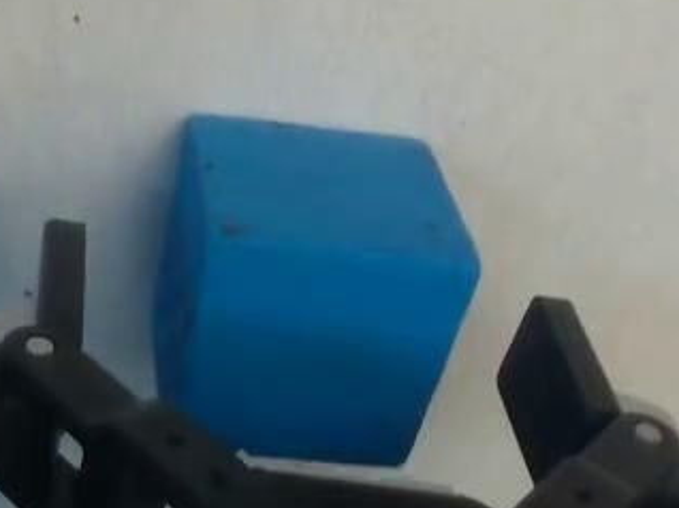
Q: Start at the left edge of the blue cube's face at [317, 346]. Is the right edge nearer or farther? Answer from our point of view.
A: farther
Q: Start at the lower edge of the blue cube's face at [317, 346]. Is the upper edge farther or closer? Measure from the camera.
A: closer
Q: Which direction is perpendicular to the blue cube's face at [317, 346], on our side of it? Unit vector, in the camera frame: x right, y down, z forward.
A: x=0.17, y=0.49, z=-0.86
